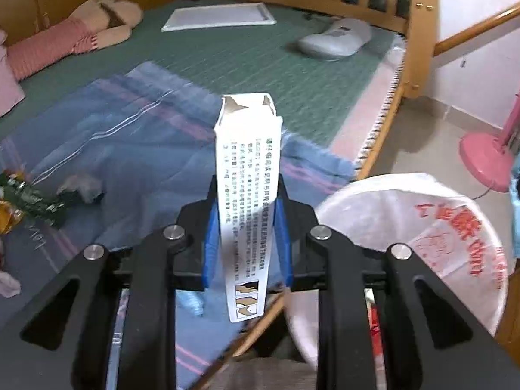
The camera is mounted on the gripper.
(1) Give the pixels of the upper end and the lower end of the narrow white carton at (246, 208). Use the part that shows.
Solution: (246, 93) and (245, 322)
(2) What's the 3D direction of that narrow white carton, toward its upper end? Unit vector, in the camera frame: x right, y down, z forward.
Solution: (0.03, -0.82, -0.57)
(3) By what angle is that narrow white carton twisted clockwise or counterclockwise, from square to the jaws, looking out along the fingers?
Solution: 0°.
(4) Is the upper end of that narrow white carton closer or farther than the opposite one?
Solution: Closer.
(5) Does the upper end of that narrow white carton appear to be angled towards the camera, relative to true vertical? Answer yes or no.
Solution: No.
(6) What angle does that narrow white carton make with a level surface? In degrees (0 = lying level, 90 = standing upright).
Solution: 72°.
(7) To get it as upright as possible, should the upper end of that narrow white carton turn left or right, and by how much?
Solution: Turn it 1° left.
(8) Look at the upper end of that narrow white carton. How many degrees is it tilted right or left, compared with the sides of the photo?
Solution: 0°.
